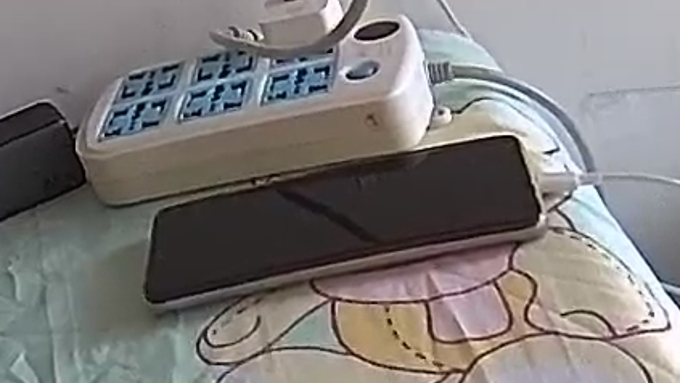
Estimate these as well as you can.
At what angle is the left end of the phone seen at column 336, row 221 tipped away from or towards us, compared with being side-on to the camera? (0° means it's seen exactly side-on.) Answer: 5 degrees away from us
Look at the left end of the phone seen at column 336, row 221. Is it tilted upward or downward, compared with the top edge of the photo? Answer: downward
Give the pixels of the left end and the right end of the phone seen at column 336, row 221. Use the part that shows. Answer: column 137, row 269 and column 536, row 183
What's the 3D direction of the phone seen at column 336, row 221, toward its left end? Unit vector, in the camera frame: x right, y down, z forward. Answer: [-0.97, 0.23, 0.08]
